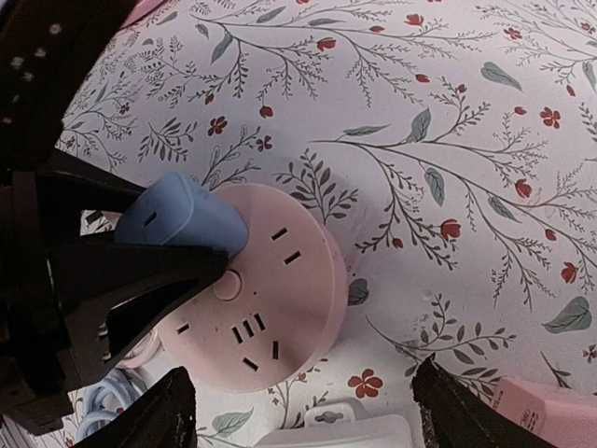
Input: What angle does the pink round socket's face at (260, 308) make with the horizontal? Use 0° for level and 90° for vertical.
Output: 1°
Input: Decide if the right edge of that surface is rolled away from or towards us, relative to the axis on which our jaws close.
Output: towards
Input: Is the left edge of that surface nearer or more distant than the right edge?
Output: more distant
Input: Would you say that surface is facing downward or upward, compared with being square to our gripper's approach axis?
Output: up
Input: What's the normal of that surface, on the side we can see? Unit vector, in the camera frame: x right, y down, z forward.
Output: (-0.29, -0.27, -0.92)
